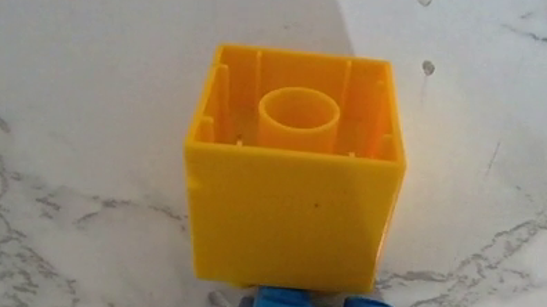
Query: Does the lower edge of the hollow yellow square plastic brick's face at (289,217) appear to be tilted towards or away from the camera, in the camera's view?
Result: Away from the camera.
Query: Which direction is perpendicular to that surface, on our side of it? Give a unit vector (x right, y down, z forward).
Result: [-0.09, 0.56, -0.83]
